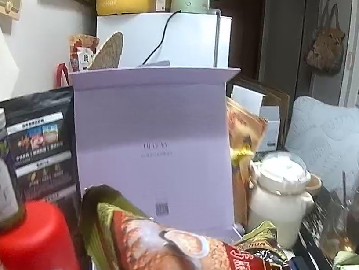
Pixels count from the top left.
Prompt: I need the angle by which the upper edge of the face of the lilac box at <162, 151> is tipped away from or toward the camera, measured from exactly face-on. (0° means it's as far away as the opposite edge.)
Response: 1° away

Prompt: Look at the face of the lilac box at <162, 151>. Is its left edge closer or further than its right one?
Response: closer

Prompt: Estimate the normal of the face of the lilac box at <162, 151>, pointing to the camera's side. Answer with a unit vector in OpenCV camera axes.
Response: x=0.24, y=-0.08, z=-0.97

